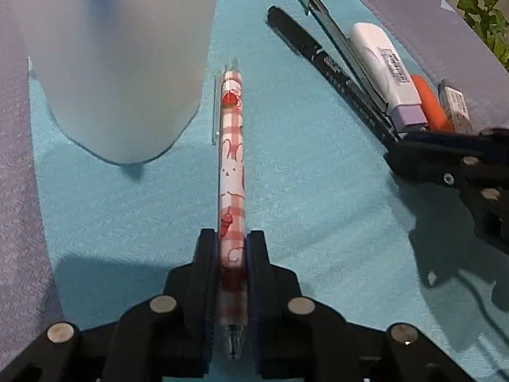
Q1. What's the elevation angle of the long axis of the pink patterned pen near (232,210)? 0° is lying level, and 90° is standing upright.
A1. 0°.

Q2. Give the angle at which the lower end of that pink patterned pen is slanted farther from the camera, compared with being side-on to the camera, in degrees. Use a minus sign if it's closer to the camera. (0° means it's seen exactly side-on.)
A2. -26

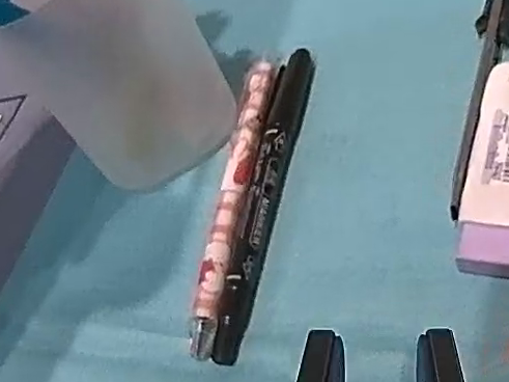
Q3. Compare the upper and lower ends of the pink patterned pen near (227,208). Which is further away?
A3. Upper.

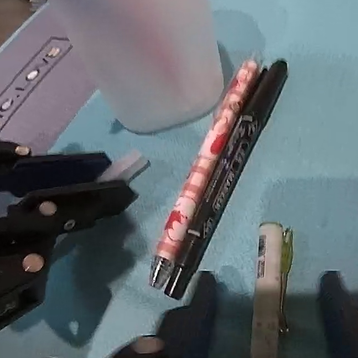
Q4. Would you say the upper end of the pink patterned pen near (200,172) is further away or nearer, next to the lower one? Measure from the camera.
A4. Further away.

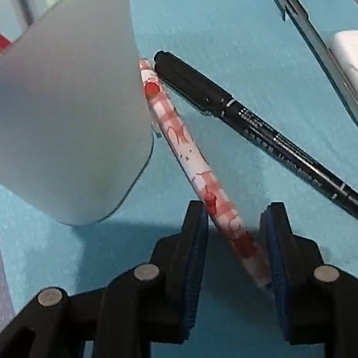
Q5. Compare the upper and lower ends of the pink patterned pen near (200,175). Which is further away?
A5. Upper.

